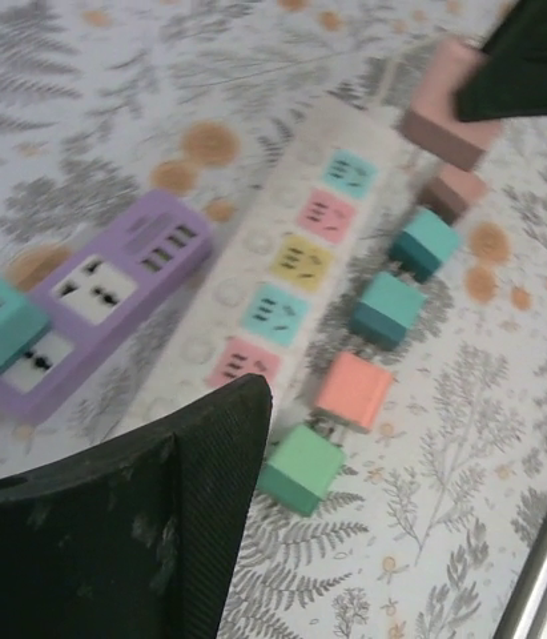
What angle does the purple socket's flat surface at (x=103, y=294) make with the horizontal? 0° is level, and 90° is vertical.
0 degrees

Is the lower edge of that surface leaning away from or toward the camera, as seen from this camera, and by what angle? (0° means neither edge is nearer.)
21 degrees toward

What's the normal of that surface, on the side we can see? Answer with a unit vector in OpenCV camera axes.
[0.08, -0.31, -0.95]

